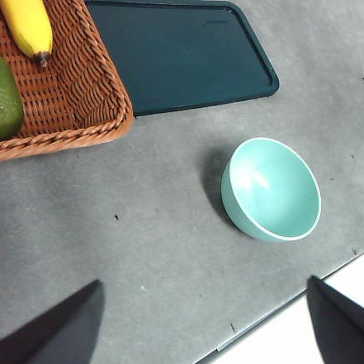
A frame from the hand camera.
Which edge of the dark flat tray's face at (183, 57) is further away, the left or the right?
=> Right
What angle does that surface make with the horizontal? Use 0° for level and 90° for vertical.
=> 0 degrees
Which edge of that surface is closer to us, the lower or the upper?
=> Lower
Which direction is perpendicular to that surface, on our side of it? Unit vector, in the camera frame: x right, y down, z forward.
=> [0.41, -0.41, -0.81]
